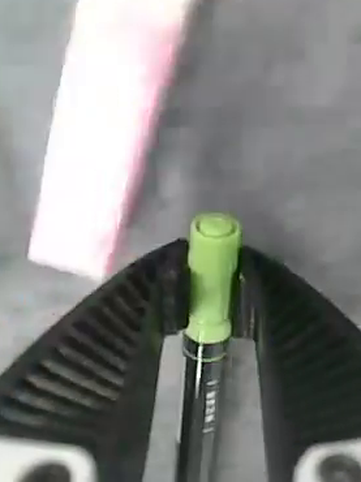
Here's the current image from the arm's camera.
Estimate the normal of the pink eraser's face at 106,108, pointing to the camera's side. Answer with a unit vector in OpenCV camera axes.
(-0.14, 0.54, -0.83)
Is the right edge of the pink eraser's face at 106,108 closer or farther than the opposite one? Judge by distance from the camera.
Closer
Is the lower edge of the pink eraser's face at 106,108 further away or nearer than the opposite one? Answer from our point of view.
Further away
